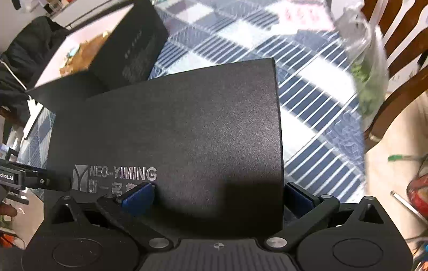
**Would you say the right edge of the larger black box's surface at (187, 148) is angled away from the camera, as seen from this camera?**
No.

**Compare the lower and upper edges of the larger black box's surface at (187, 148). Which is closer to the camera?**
Lower.

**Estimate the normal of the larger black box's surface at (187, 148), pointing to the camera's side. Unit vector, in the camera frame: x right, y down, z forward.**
x=-0.32, y=-0.27, z=-0.91

